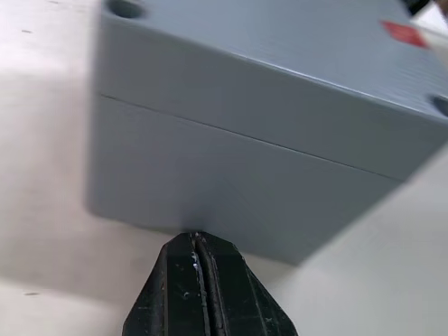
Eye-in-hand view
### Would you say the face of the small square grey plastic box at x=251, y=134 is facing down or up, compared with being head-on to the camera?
down

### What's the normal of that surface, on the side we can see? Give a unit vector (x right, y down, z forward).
[0.02, 0.68, -0.73]

